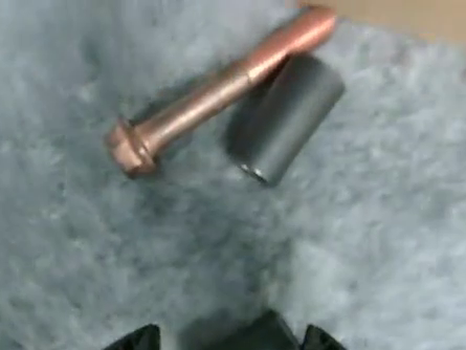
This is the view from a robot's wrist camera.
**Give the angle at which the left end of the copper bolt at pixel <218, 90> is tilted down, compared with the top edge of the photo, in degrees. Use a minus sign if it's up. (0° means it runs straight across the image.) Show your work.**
Ends: left <116, 161>; right <333, 10>
Result: 35

